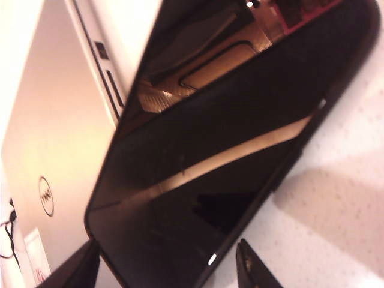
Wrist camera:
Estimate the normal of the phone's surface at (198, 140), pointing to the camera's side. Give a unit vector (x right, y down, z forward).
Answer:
(-0.60, 0.06, -0.79)
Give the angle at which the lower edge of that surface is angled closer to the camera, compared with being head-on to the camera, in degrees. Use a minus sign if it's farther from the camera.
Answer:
-4
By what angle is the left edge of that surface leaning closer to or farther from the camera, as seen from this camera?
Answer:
Farther from the camera by 36°.
